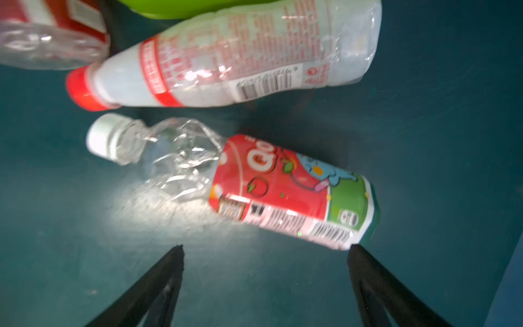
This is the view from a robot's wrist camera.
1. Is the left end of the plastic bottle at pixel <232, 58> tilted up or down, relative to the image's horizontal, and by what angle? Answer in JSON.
{"direction": "down", "degrees": 11}
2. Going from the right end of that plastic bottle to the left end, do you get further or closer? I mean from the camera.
Further
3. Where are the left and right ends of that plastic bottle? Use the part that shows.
<67, 90> and <379, 31>
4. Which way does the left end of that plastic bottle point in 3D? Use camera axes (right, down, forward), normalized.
(-0.98, 0.10, 0.14)
